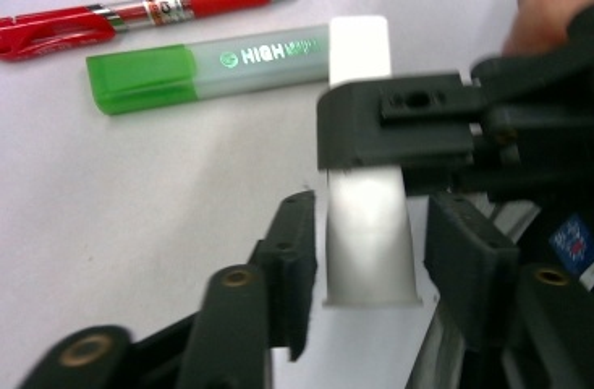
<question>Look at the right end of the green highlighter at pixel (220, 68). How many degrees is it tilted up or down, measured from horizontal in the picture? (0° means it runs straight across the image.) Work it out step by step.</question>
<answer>Ends: right (331, 50); left (90, 89)
Result: 9 degrees up</answer>
